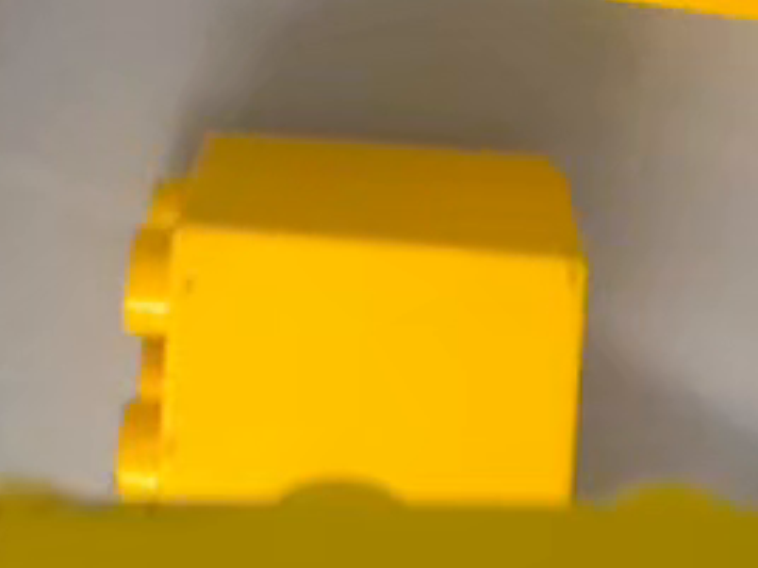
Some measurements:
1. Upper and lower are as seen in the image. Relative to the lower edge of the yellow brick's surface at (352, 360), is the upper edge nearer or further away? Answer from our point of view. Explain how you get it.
Normal (right, down, forward): x=0.08, y=0.31, z=-0.95
Result: Nearer.
